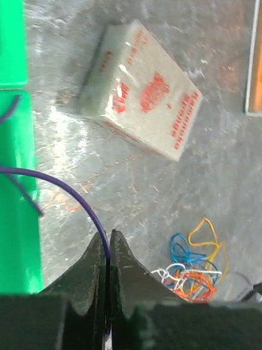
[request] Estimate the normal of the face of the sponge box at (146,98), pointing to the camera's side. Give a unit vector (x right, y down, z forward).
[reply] (0.73, 0.23, -0.64)
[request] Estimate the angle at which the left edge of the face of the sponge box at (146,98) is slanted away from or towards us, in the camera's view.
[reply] 50 degrees towards
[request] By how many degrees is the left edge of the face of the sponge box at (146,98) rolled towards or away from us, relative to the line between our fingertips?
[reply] 44 degrees towards
